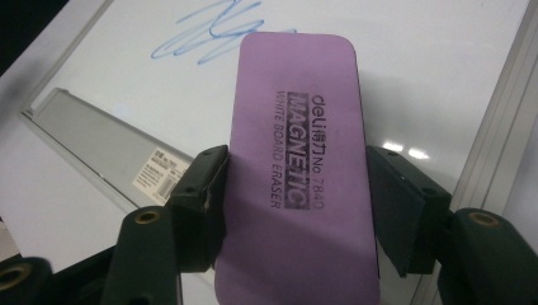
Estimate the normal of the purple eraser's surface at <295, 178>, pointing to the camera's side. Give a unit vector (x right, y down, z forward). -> x=-0.04, y=-0.37, z=-0.93
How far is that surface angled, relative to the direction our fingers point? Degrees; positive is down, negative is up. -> -40
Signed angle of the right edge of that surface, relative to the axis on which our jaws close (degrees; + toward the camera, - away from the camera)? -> 3
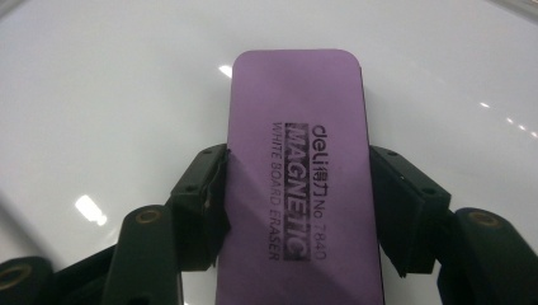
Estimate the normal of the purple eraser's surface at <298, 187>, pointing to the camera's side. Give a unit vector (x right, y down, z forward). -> x=-0.05, y=-0.26, z=-0.97
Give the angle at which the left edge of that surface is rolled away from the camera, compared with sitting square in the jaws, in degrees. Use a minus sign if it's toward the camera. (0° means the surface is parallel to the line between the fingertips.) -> 3
